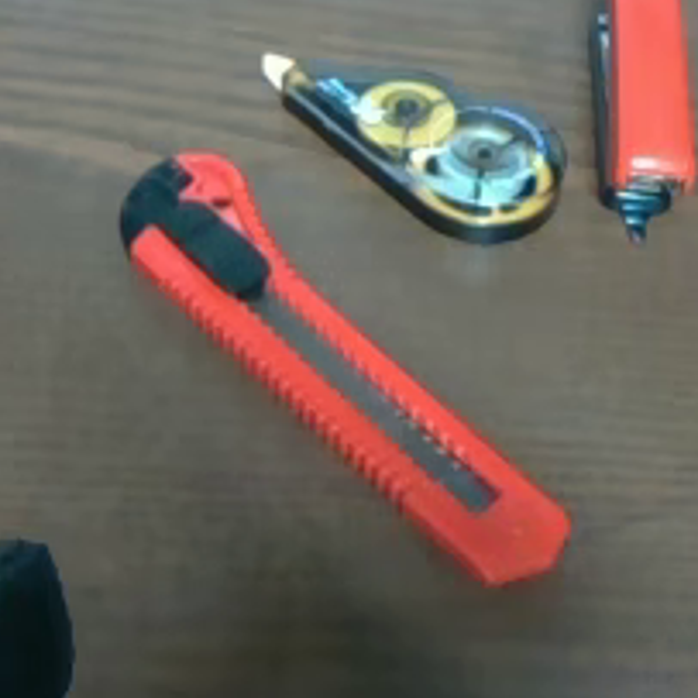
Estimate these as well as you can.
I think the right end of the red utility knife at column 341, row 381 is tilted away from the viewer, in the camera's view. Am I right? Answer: No
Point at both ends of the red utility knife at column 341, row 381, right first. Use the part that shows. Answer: column 547, row 570 and column 132, row 186
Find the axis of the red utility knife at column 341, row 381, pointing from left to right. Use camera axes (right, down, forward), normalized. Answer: x=0.67, y=0.62, z=-0.42
